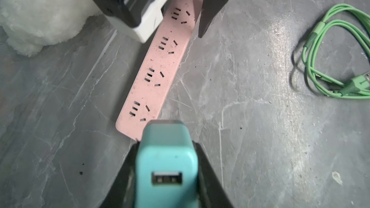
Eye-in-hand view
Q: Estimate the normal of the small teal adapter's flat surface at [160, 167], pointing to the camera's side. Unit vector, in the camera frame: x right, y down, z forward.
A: x=0.12, y=0.24, z=-0.96
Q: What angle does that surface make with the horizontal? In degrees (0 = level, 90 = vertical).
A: 15 degrees.
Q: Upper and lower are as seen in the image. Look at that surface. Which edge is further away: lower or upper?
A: Lower.
